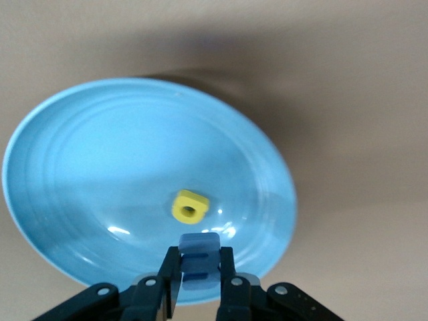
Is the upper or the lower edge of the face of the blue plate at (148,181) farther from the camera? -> lower
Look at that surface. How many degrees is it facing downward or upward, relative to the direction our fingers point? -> 24° down
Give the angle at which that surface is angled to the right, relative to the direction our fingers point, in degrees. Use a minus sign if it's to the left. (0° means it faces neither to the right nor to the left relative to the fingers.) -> -1
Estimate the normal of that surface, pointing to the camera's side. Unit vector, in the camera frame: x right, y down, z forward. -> x=-0.02, y=0.48, z=-0.88
